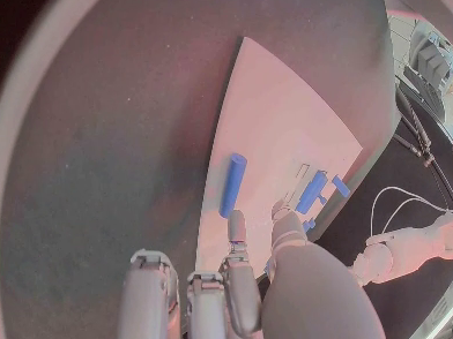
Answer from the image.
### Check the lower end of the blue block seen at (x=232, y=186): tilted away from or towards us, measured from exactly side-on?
Away.

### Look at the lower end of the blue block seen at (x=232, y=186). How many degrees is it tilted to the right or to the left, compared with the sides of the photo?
16 degrees left.

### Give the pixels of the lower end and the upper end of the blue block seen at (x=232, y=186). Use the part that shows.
(x=224, y=217) and (x=241, y=155)

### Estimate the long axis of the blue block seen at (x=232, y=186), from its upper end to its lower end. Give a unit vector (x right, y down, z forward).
x=-0.25, y=0.84, z=0.49

